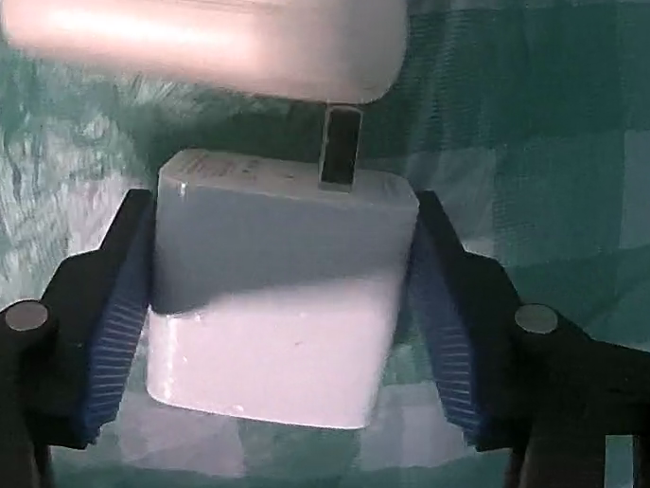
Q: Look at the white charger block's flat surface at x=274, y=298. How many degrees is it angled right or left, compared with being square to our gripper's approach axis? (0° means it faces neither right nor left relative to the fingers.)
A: 3 deg left
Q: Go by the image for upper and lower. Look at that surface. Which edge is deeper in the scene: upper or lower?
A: The lower edge
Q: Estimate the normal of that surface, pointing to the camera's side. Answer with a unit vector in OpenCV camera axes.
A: x=0.03, y=0.38, z=-0.93
